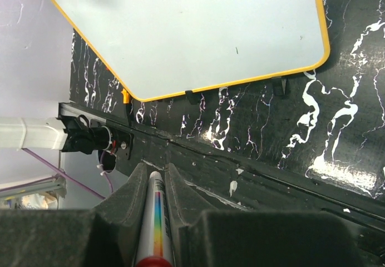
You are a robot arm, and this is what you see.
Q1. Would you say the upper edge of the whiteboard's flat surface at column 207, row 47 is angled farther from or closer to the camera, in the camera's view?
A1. closer

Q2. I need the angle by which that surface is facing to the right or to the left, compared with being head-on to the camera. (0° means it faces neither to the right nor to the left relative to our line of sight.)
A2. left by 19°

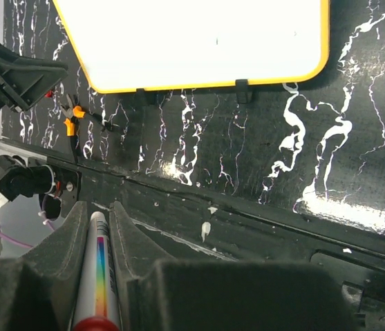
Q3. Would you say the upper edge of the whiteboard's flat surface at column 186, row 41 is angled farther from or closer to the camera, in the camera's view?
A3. closer

